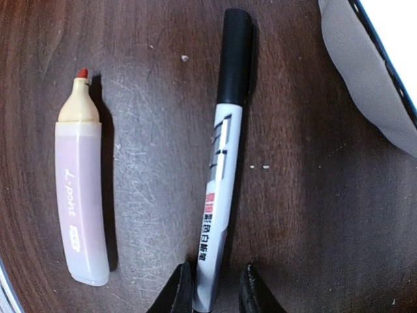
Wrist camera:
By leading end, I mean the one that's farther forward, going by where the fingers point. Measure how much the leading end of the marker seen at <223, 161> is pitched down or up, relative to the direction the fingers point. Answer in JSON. {"direction": "up", "degrees": 70}
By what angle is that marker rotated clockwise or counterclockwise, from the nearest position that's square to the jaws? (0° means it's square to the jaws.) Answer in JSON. {"direction": "clockwise", "degrees": 9}
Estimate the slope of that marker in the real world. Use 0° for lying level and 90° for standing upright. 0 degrees
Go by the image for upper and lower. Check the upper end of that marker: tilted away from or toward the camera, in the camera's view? toward
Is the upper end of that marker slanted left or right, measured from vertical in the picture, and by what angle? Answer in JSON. {"direction": "right", "degrees": 7}
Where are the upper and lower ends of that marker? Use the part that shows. <240, 9> and <201, 312>
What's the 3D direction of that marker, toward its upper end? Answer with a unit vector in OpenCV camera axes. x=0.12, y=-0.99, z=-0.07
